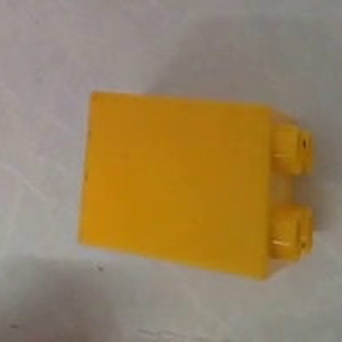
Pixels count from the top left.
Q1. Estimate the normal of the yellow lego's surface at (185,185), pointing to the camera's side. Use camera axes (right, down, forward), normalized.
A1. x=-0.28, y=0.02, z=-0.96

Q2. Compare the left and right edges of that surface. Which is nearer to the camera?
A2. the right edge

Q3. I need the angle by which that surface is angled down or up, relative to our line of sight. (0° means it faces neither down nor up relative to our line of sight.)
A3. 2 degrees down

